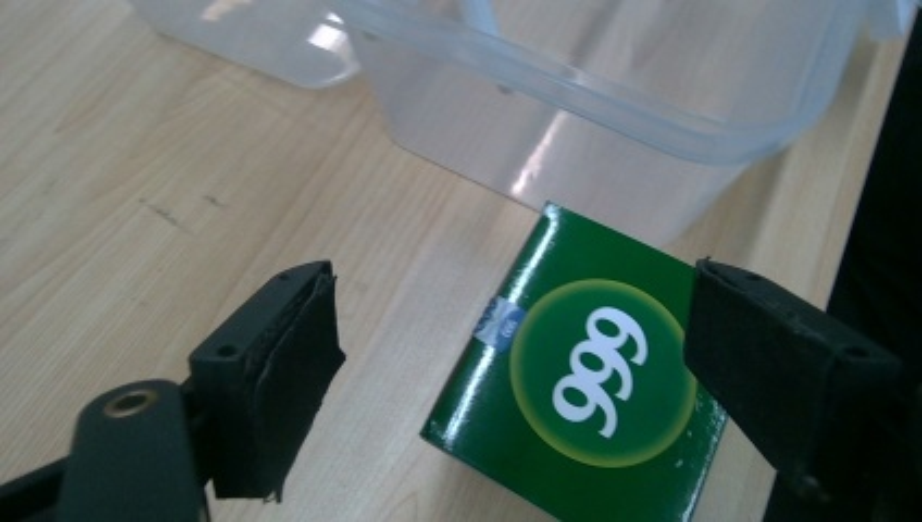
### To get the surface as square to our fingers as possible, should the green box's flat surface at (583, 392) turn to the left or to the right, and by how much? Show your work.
Normal (right, down, forward): [-0.05, -0.34, -0.94]
Fingers: [0.00, -0.30, 0.95]
Result: turn it 4° right

